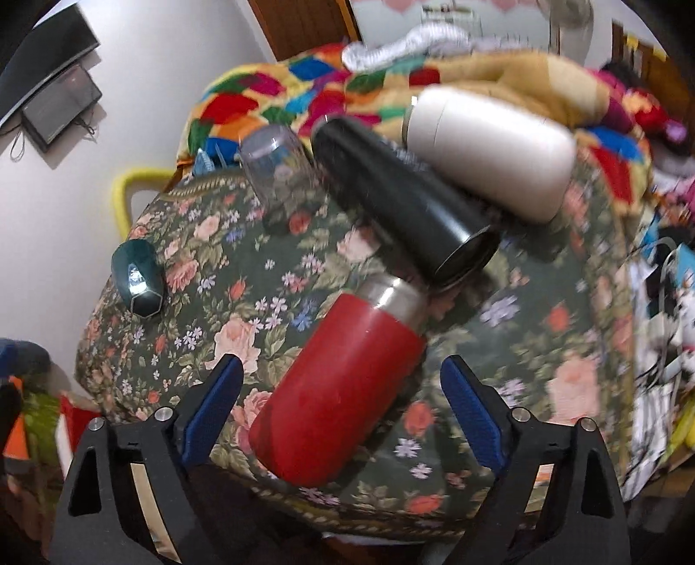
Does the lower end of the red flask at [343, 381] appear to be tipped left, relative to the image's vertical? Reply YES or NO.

YES

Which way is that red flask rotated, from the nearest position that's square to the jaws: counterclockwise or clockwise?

Clockwise

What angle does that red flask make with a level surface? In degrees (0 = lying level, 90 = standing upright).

0 degrees

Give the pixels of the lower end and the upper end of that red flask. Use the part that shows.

[279, 477] and [402, 280]

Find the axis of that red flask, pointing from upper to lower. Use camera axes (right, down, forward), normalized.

x=-0.51, y=0.82, z=-0.25

